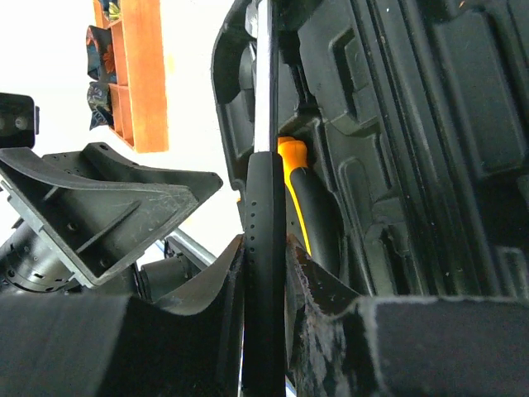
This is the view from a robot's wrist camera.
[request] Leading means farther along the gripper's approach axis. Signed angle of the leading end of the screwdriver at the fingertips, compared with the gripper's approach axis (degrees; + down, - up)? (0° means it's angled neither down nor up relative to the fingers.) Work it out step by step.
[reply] Ends: upper column 267, row 0; lower column 264, row 396
Axis, lower to upper (right, down, forward): (0.01, -0.94, 0.35)
Fingers: (0.01, -0.76, 0.65)
Result: -20
